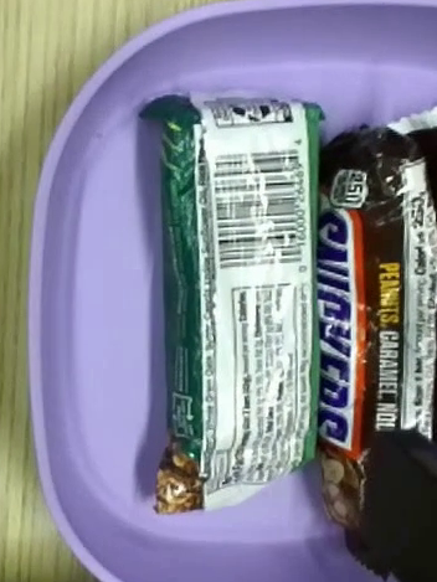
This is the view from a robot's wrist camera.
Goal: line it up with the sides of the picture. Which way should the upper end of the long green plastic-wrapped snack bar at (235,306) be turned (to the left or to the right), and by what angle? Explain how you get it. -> Ends: upper (227,91); lower (243,516)
Result: turn it 2 degrees to the right
